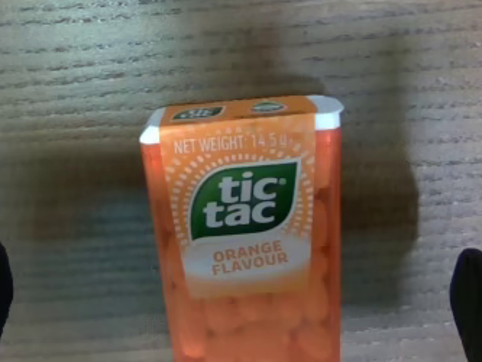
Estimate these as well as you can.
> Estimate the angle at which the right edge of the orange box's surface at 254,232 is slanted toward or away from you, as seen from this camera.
away by 5 degrees
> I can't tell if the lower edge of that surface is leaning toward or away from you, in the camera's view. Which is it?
away
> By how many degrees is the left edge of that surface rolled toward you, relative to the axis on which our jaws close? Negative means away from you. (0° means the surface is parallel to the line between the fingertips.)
5
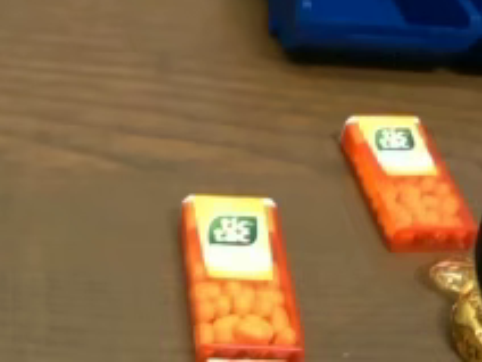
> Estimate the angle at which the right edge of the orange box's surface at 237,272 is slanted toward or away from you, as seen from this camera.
away by 12 degrees
